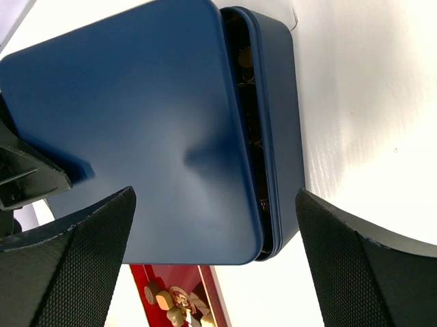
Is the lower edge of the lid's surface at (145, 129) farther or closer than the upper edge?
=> farther
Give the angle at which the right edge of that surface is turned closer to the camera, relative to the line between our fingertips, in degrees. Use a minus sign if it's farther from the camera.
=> 19
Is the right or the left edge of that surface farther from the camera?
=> left
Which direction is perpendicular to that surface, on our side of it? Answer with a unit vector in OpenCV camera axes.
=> [-0.34, 0.30, -0.89]
